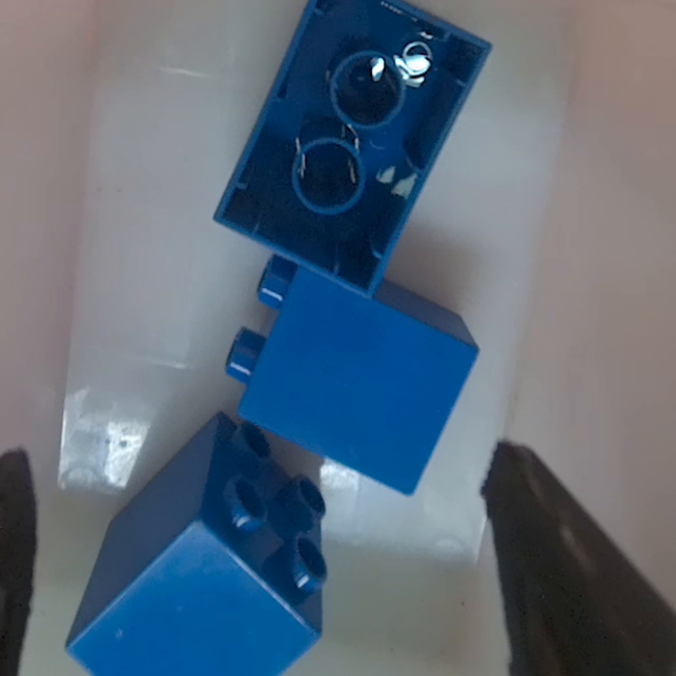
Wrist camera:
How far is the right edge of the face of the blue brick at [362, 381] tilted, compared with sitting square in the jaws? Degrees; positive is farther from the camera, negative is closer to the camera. -1
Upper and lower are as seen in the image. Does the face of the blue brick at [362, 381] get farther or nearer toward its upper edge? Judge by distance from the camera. nearer
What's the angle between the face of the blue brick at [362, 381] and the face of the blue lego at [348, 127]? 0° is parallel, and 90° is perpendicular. 8 deg
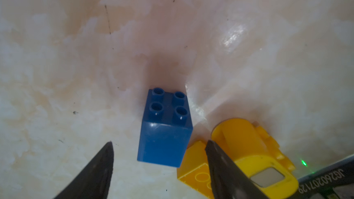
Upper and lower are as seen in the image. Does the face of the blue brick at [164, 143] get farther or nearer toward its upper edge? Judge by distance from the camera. nearer
